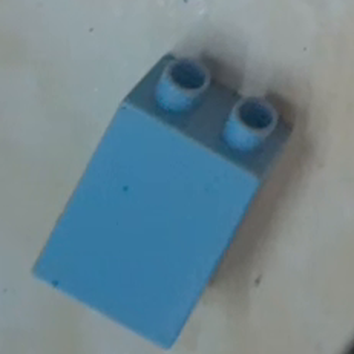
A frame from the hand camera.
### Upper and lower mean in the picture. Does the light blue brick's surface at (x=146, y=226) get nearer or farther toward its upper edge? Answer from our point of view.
nearer

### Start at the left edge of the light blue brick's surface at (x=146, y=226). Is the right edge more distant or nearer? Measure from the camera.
nearer

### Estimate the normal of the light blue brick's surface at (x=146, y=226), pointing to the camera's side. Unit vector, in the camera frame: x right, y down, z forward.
x=-0.39, y=0.53, z=-0.75

